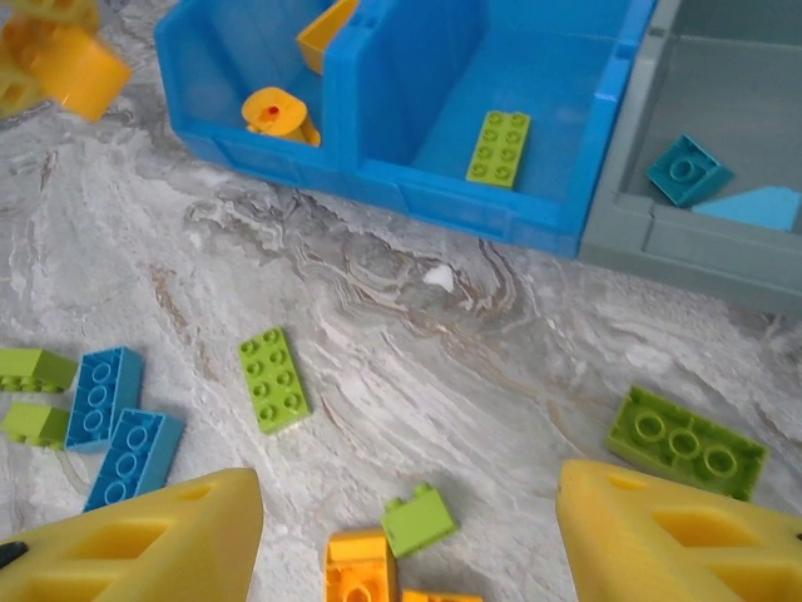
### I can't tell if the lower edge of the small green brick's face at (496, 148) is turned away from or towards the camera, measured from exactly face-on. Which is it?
towards the camera

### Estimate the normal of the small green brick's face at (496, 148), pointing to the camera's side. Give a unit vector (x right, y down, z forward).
x=-0.21, y=-0.44, z=-0.87

